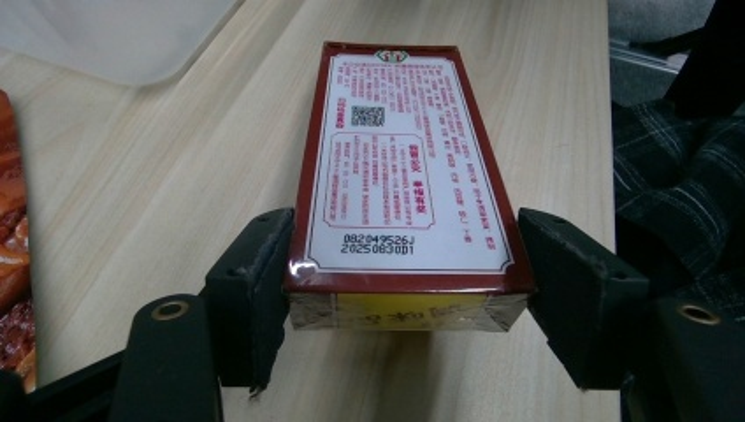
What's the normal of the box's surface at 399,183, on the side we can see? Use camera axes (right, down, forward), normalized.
(0.04, -0.68, -0.74)

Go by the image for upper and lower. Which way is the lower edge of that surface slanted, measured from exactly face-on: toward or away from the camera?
toward

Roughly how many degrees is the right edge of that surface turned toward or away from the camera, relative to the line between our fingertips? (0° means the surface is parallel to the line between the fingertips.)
away by 2 degrees

